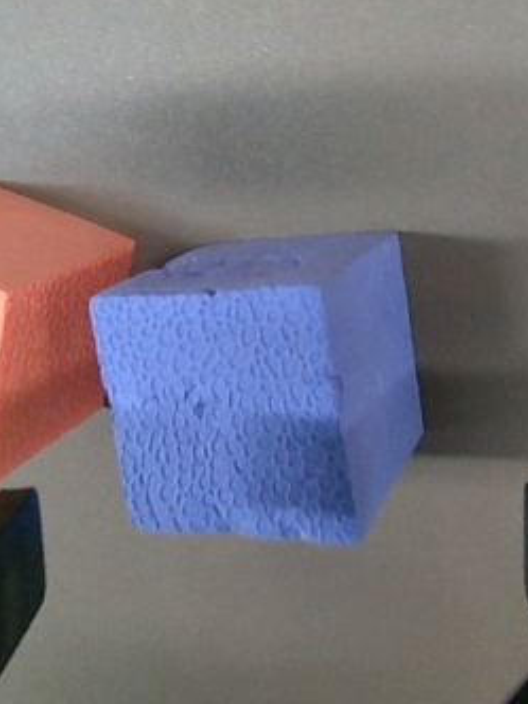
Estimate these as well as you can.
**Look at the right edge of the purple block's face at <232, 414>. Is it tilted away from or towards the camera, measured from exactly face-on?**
Towards the camera

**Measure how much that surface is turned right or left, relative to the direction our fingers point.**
19 degrees left

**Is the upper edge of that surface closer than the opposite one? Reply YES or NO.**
YES

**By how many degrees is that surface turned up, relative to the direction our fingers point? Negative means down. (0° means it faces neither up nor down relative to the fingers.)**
-2

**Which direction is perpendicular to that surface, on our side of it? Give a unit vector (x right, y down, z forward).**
(-0.40, 0.31, -0.86)

